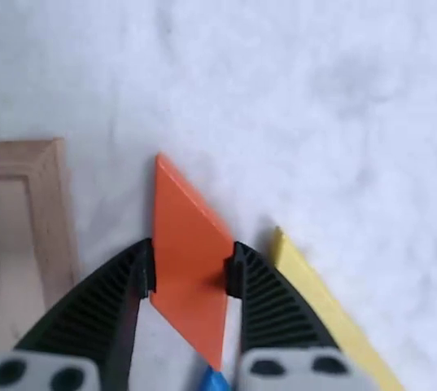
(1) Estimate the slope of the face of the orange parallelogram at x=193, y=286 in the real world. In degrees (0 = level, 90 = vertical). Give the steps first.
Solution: Normal (right, down, forward): x=0.06, y=0.36, z=-0.93
Up: x=0.04, y=0.31, z=-0.95
Result: 3°
